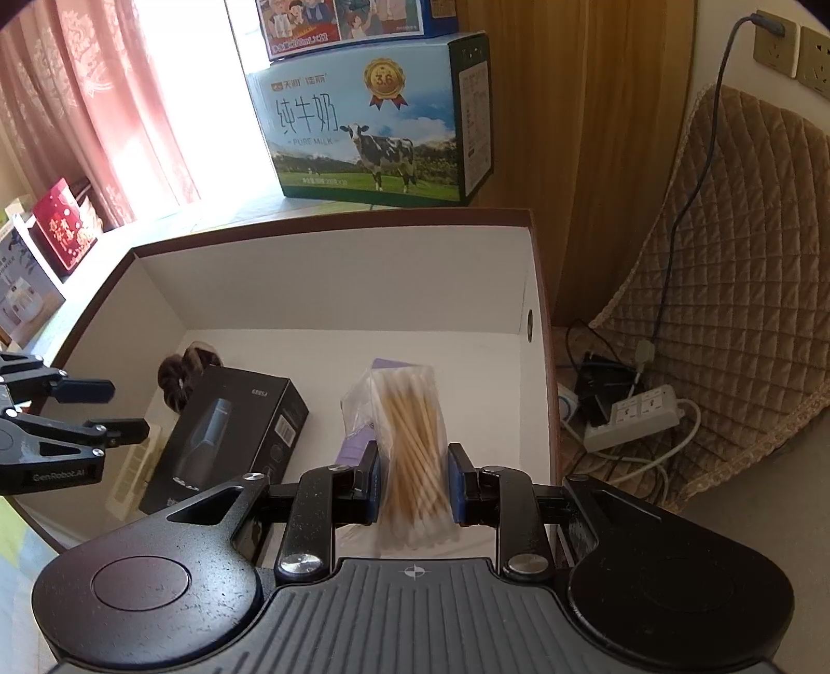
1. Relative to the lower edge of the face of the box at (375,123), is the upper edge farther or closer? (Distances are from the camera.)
Closer
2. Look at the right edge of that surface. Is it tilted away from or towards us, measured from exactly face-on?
Towards us
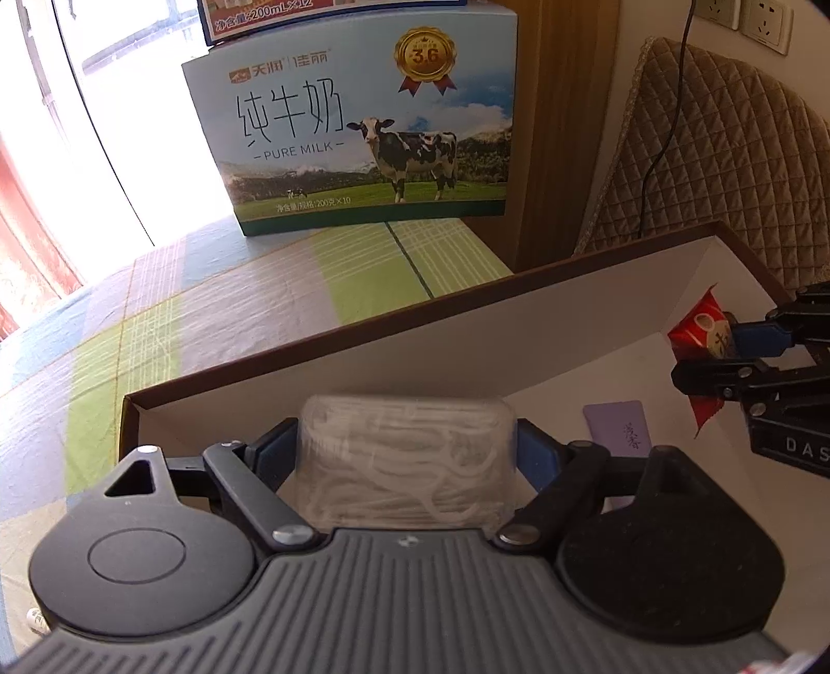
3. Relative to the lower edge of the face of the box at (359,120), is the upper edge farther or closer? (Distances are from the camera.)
Closer
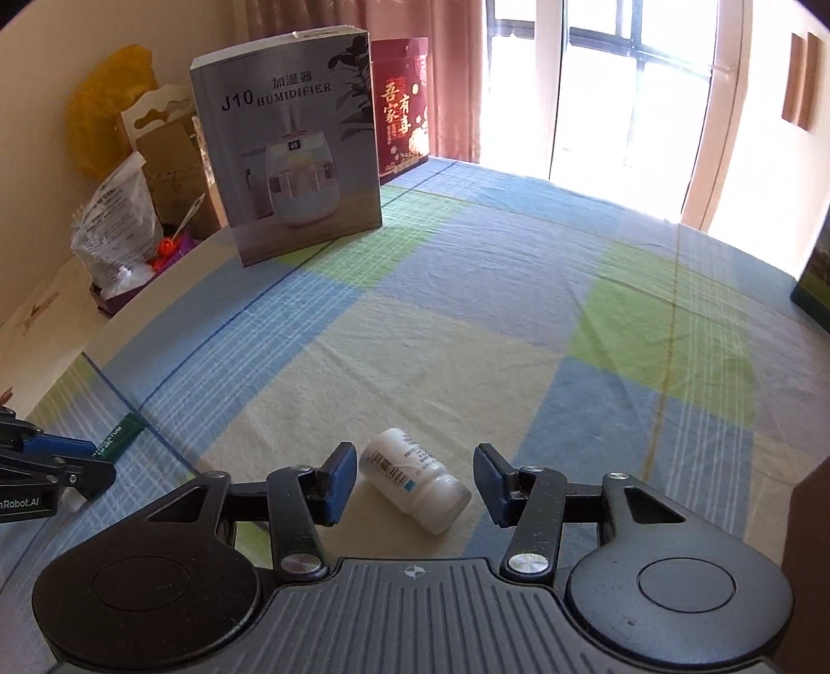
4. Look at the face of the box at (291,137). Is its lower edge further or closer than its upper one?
Further
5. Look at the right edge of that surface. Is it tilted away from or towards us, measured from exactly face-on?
Away from us
